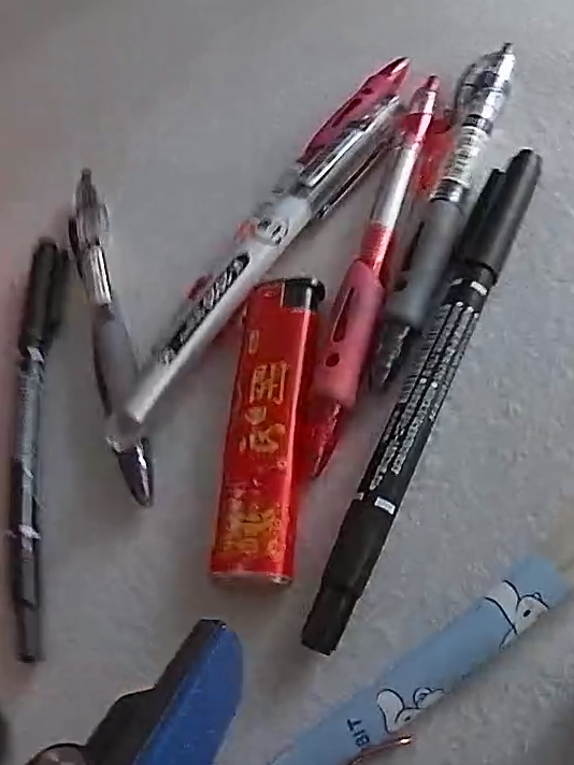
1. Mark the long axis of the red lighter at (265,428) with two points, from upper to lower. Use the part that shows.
(285,274) and (251,583)
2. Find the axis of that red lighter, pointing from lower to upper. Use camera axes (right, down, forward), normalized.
[0.09, -0.88, 0.46]
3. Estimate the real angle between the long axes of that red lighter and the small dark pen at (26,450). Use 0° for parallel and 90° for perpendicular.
14°
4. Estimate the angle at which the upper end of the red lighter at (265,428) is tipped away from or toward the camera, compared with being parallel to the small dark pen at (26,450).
toward by 6°
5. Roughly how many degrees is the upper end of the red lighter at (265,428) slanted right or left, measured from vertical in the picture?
right by 6°
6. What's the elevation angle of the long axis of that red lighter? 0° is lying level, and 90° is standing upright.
2°
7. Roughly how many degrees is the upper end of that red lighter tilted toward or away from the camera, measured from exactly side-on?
away by 25°
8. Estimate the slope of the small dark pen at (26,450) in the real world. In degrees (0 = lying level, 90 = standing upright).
1°
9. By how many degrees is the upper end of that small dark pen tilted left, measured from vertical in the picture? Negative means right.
-4
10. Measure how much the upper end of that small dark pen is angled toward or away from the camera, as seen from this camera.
away by 32°
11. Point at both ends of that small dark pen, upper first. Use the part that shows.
(53,239) and (26,663)
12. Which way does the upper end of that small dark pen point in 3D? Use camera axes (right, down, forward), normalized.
[-0.12, -0.83, 0.55]
